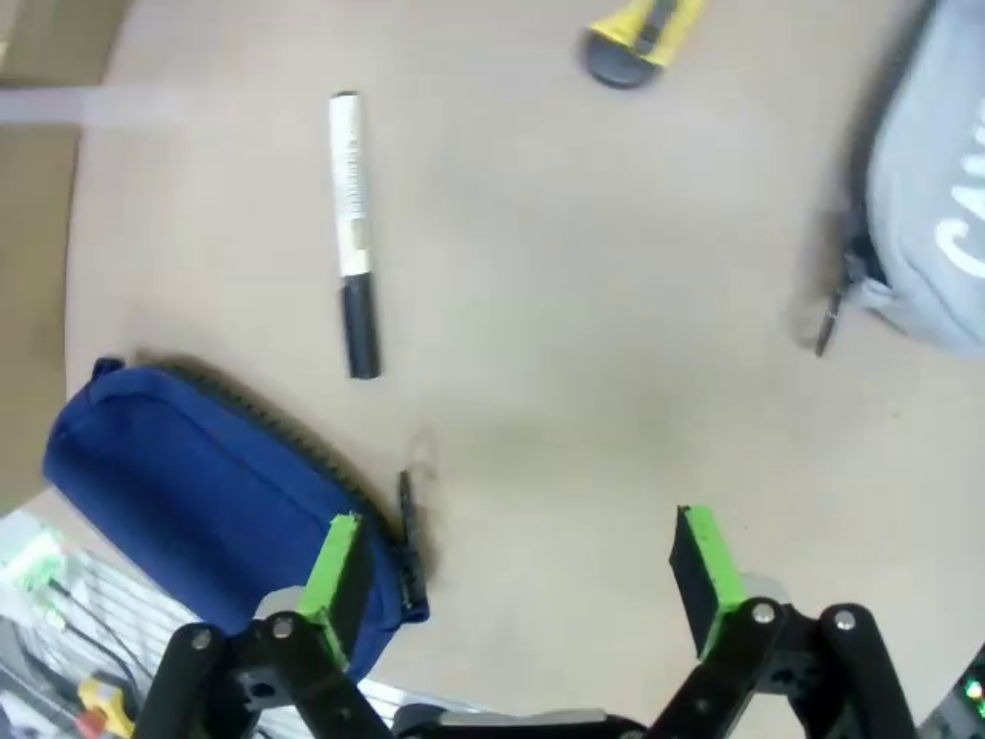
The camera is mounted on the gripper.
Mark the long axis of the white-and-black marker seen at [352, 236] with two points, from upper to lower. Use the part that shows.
[344, 92] and [365, 378]
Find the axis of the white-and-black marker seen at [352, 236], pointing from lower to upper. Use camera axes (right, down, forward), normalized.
(-0.07, -0.98, -0.16)
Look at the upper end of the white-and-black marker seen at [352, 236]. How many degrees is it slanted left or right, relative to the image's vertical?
4° left
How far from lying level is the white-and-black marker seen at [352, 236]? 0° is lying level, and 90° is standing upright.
4°
